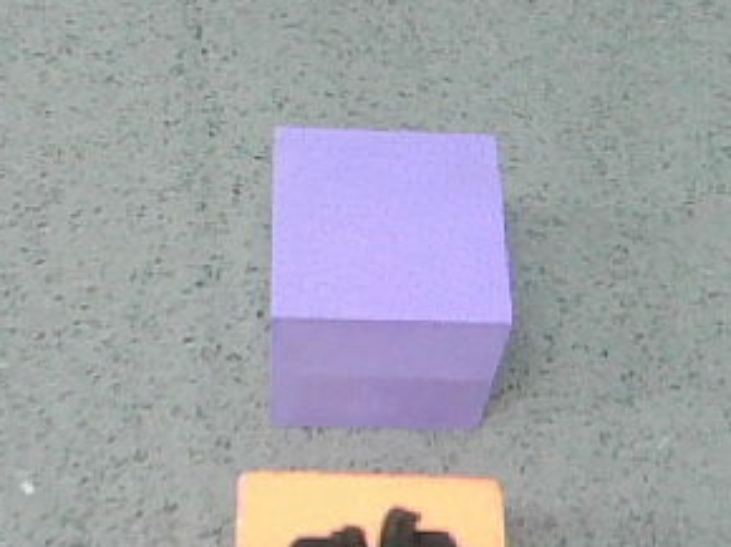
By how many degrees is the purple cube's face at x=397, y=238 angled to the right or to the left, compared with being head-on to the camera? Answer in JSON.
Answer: {"direction": "right", "degrees": 6}
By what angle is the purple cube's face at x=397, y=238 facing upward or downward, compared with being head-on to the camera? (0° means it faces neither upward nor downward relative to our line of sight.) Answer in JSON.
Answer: {"direction": "up", "degrees": 36}
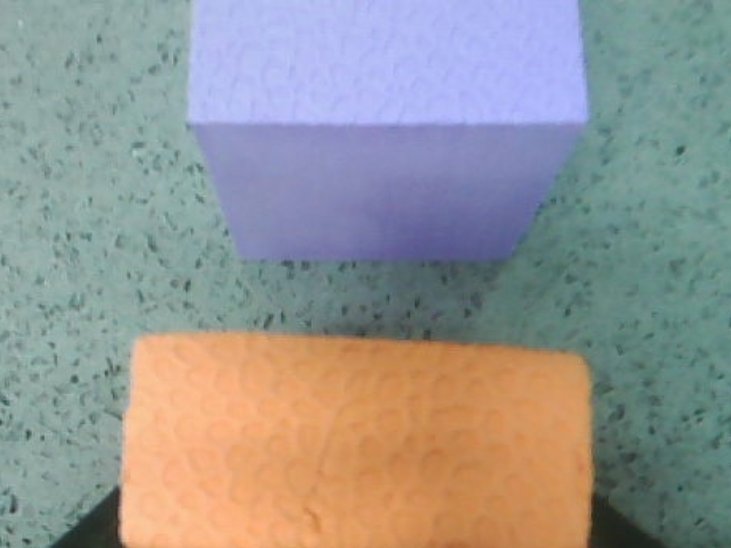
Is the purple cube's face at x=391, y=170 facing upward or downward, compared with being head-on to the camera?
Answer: Down
